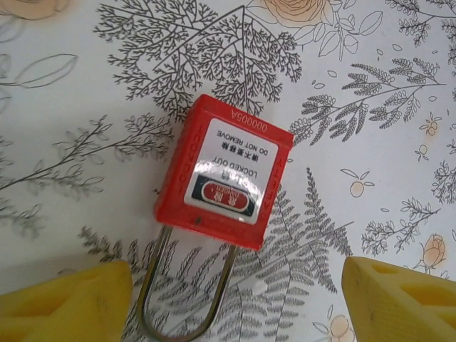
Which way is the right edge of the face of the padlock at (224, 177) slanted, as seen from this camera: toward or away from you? away
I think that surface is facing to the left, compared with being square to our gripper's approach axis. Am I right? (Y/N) N
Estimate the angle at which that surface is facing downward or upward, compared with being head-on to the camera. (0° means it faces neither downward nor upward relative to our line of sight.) down by 2 degrees
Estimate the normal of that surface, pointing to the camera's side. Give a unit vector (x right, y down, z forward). x=0.34, y=0.01, z=-0.94
